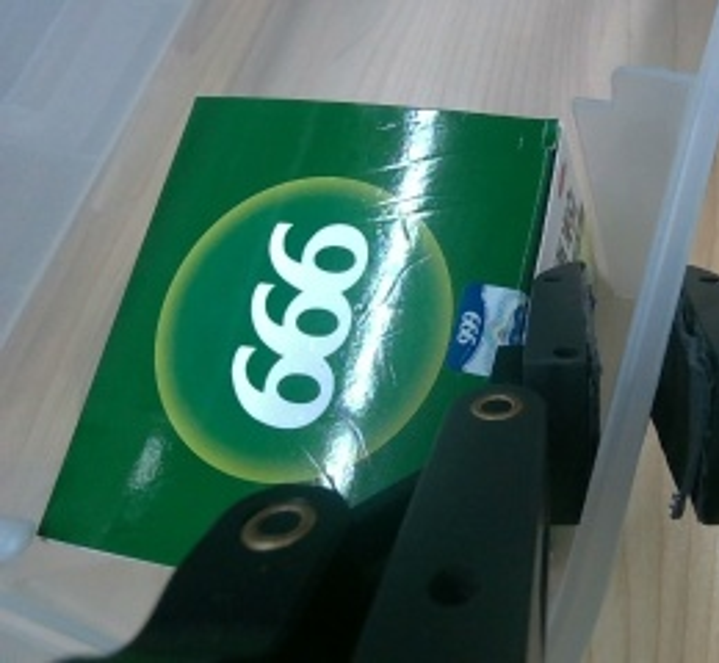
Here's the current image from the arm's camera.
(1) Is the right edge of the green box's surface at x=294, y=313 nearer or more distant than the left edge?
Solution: Nearer
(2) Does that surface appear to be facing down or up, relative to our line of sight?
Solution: Up
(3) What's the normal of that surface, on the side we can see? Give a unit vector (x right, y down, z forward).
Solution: (-0.44, -0.23, -0.87)
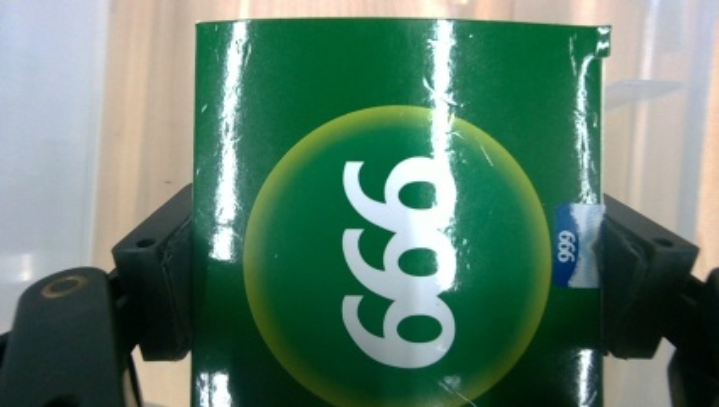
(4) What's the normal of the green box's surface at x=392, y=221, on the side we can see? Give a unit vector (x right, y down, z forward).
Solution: (0.00, 0.05, -1.00)
